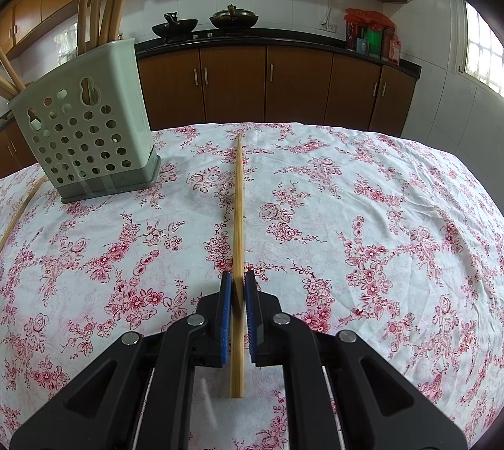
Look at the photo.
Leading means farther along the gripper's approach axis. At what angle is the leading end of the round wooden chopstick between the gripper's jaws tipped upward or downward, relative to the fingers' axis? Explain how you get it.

Ends: upper column 239, row 132; lower column 237, row 397
Axis, lower to upper (right, down, forward): (-0.04, -0.75, 0.66)
Fingers: (-0.06, -0.26, 0.96)
Result: 34° up.

